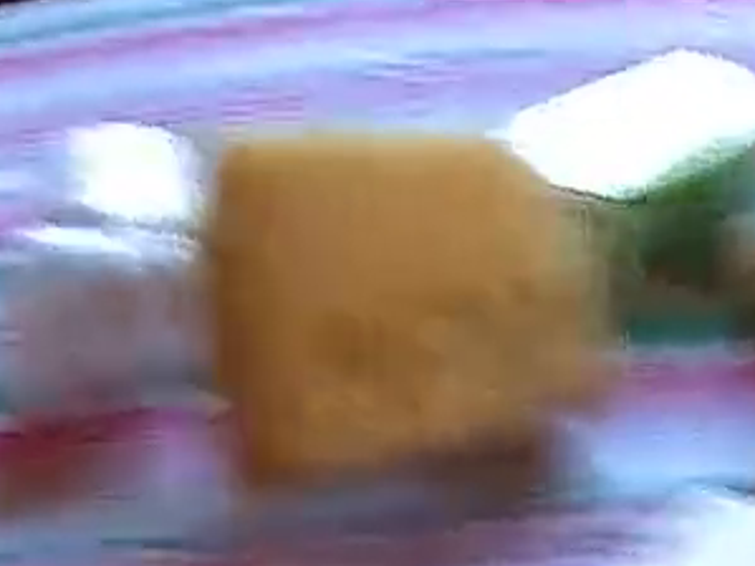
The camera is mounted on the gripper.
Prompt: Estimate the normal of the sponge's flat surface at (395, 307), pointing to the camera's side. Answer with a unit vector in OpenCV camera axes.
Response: [0.41, -0.24, -0.88]

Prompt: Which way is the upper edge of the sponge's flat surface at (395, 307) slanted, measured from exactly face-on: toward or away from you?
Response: away

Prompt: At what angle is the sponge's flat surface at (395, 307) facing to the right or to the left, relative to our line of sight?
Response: 26 degrees right

